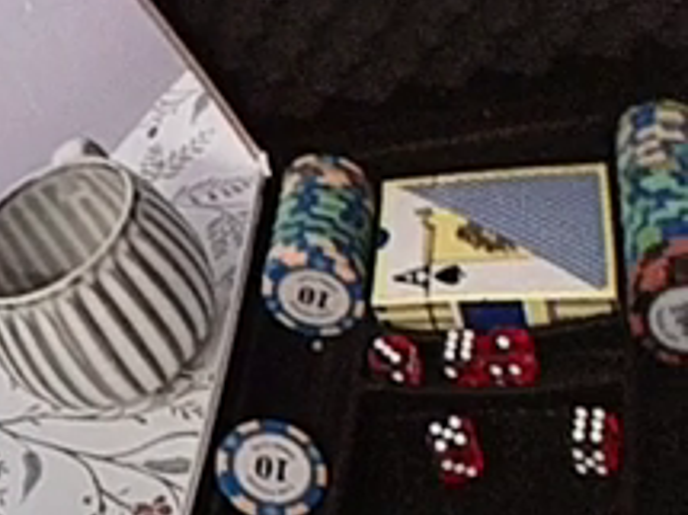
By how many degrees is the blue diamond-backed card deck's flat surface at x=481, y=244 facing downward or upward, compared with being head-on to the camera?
up by 44°

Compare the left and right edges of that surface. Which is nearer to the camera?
right

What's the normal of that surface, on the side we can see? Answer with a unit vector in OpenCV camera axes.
[-0.28, -0.67, -0.68]

